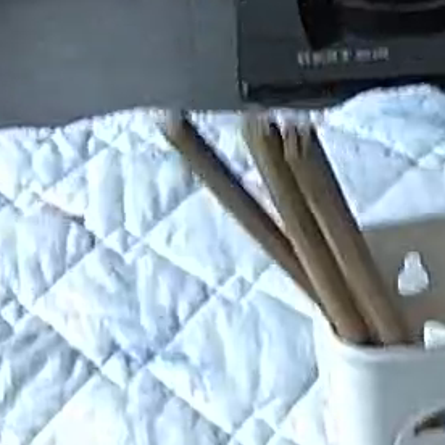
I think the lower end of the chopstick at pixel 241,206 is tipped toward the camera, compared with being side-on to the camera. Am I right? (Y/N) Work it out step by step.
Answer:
Ends: lower 319,295; upper 166,114
Axis, upper to lower (right, down, forward): [0.48, 0.52, 0.71]
Result: N
